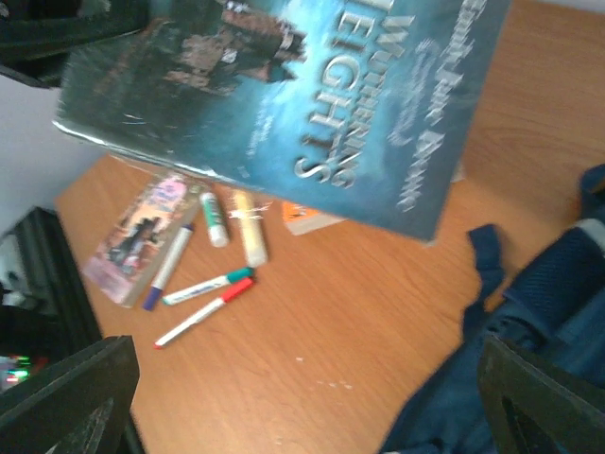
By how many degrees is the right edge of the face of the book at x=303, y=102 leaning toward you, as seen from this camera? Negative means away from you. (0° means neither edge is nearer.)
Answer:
1
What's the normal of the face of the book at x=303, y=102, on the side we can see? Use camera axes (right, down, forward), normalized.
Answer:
(-0.02, 0.10, -0.99)
